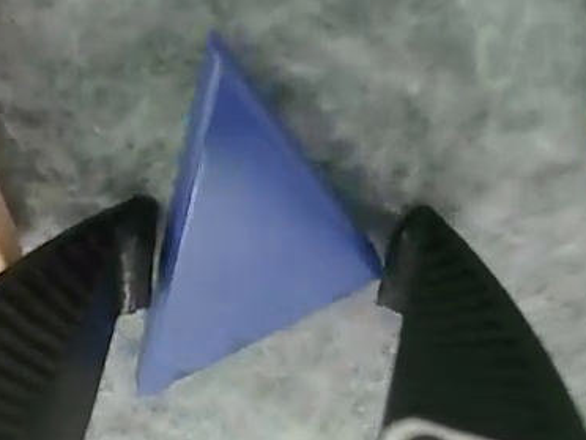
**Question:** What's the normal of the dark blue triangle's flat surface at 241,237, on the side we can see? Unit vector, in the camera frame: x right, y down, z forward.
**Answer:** (0.20, 0.57, -0.80)

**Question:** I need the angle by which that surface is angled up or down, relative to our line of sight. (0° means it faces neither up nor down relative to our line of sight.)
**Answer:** down by 37 deg

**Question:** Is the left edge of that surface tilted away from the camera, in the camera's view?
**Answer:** no

